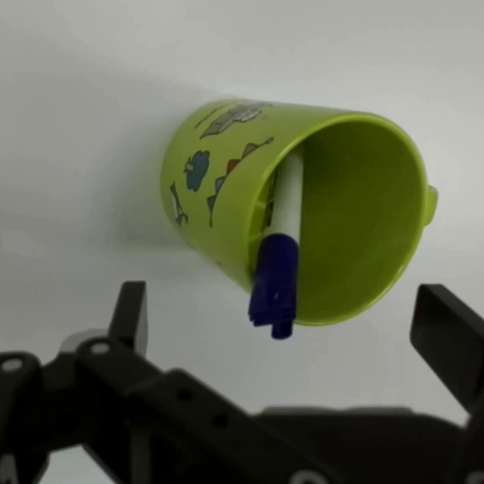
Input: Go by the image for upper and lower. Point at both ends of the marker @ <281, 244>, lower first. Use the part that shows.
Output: <267, 337> and <295, 150>
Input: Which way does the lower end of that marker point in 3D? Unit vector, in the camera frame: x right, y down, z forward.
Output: [-0.15, 0.64, -0.75]
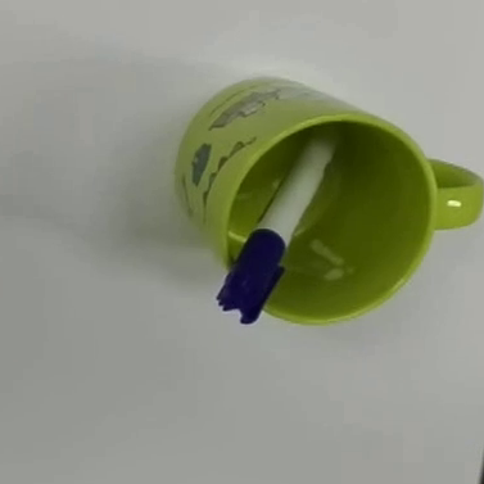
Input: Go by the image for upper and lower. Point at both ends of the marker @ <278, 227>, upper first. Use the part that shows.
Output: <327, 134> and <230, 317>
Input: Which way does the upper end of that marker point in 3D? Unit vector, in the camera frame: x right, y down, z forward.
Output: [0.33, -0.62, 0.71]
